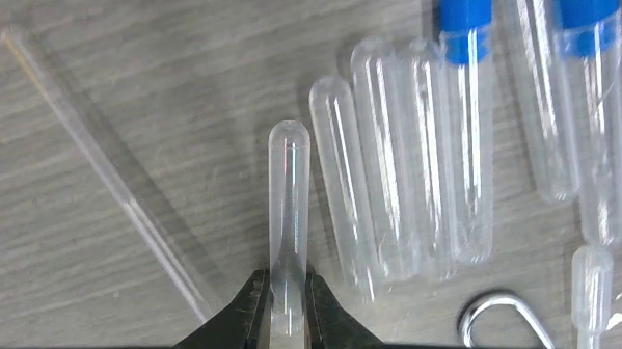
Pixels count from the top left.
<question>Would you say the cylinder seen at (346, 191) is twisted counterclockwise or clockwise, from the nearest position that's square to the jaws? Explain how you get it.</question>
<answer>Ends: upper (327, 76); lower (364, 301)
Axis, lower to upper (right, down, forward): x=-0.19, y=-0.91, z=-0.36
Fingers: x=-0.03, y=-0.67, z=0.74
Result: Counterclockwise</answer>
